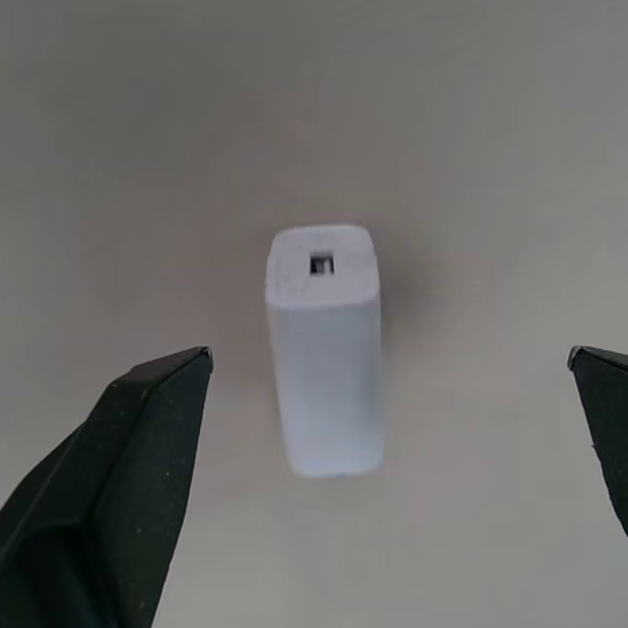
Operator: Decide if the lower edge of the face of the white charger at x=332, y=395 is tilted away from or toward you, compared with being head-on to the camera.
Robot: away from me
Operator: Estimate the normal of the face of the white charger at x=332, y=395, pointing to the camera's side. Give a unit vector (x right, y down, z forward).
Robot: (0.00, 0.52, -0.85)
